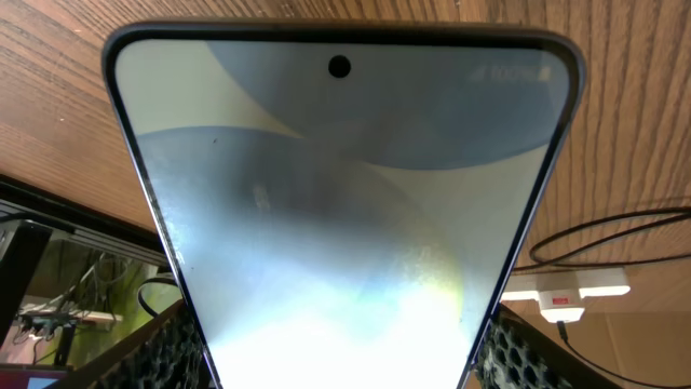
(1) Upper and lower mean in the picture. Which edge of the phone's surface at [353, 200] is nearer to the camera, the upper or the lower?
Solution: The upper edge.
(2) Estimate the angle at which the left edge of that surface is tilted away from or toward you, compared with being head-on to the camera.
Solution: 2° away from me.
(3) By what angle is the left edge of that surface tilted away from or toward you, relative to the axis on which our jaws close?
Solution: 2° away from me.
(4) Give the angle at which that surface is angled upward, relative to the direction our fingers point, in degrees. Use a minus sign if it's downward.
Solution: -7
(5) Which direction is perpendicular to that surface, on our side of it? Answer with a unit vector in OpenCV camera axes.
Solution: x=-0.04, y=0.54, z=-0.84
